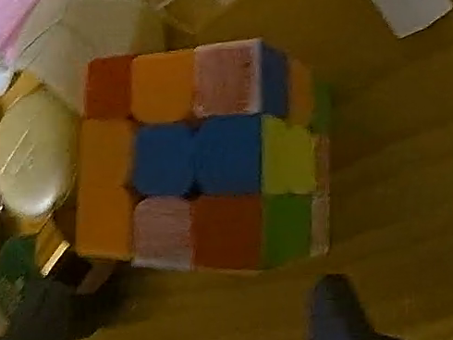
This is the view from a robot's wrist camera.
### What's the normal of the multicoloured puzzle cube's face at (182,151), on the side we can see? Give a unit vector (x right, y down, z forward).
x=-0.45, y=-0.07, z=-0.89

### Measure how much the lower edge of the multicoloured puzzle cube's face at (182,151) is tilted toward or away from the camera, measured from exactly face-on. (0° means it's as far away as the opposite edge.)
toward the camera by 6°

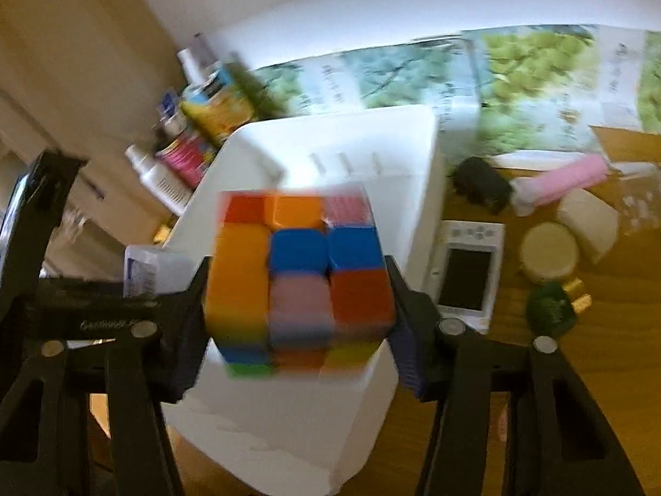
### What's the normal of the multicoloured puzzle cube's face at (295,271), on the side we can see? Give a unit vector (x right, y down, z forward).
x=0.06, y=-0.59, z=-0.80

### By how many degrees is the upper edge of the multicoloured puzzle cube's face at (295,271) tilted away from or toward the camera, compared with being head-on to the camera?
away from the camera by 32°

